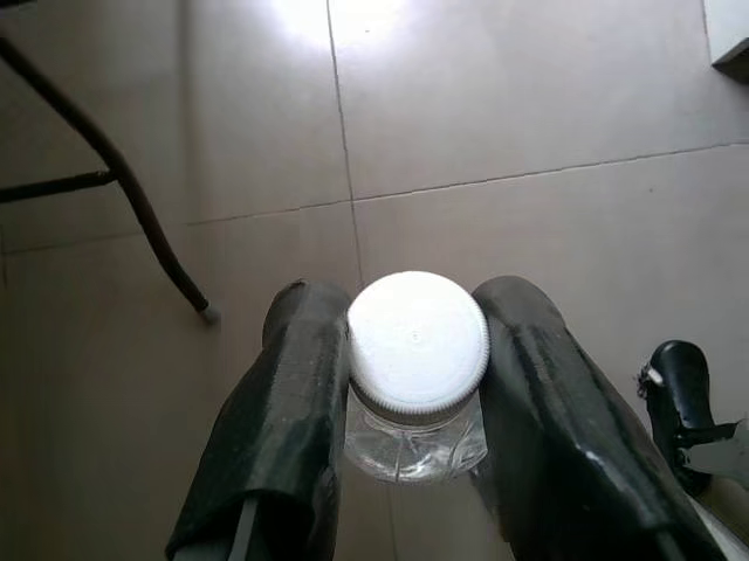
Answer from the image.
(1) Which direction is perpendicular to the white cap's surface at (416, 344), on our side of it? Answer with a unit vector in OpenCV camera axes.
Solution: [-0.09, -0.50, -0.86]
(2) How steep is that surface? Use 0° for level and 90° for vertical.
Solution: 30°.
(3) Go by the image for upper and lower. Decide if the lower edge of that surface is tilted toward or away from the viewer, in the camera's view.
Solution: Toward the viewer.
